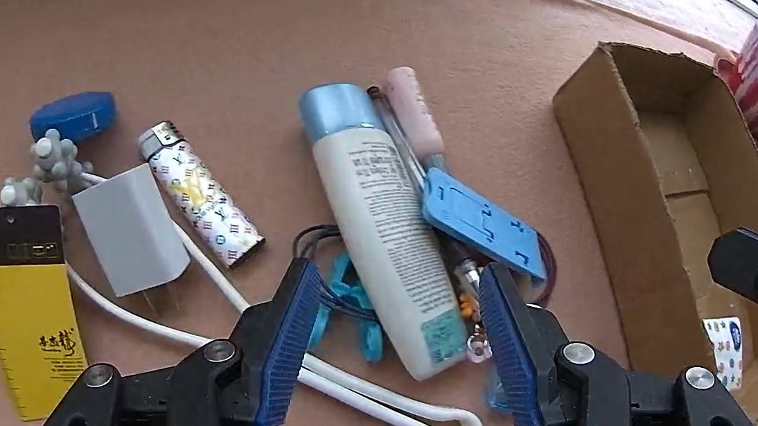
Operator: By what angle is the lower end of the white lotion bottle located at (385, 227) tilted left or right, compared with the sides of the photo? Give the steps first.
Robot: Ends: lower (445, 370); upper (328, 82)
Result: 22° right
